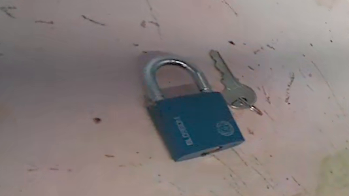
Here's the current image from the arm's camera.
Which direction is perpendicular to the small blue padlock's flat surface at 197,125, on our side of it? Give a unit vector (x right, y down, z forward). [0.30, -0.43, -0.85]
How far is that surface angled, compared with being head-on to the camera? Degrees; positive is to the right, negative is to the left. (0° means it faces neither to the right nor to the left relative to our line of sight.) 20
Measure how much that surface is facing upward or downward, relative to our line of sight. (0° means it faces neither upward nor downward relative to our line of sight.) Upward by 25°
